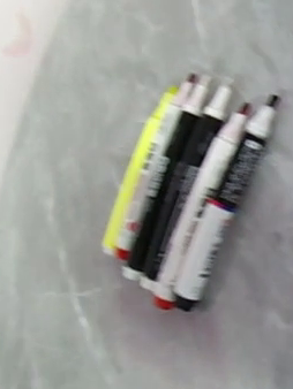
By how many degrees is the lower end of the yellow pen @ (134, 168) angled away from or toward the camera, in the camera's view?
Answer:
away by 4 deg
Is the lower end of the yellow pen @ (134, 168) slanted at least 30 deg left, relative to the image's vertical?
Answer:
no
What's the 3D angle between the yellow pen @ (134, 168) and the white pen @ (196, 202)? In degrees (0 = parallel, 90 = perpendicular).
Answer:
3 deg
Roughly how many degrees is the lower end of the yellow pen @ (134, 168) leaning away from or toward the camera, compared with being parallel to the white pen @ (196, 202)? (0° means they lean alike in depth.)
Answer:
toward by 2 deg
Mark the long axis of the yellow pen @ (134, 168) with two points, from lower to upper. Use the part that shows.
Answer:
(105, 253) and (171, 85)
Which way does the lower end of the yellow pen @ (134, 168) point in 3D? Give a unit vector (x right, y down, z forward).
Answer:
x=-0.35, y=0.93, z=0.11
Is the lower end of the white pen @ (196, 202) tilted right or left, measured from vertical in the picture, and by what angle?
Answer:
left by 24 deg
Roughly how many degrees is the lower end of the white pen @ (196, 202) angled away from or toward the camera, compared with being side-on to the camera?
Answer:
away by 7 deg
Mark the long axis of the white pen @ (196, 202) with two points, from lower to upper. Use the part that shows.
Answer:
(155, 306) and (246, 103)
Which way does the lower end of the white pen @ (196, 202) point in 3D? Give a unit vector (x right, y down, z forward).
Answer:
x=-0.40, y=0.91, z=0.14
